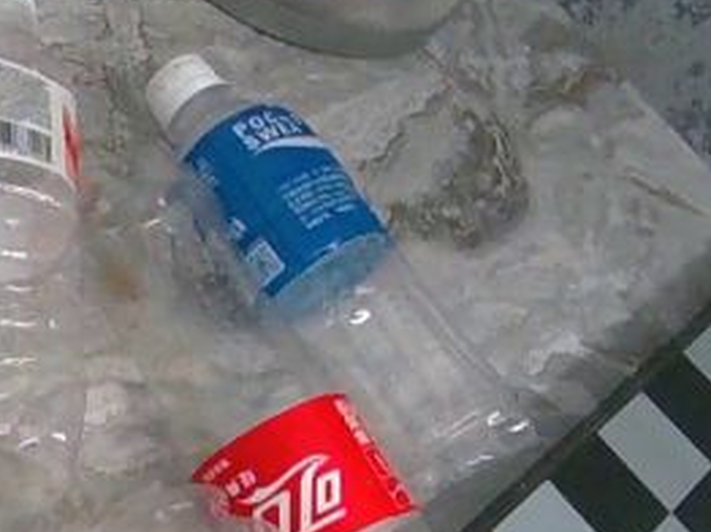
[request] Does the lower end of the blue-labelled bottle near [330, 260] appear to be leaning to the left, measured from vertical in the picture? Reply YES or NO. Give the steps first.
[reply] Ends: lower [489, 469]; upper [173, 57]
Result: NO
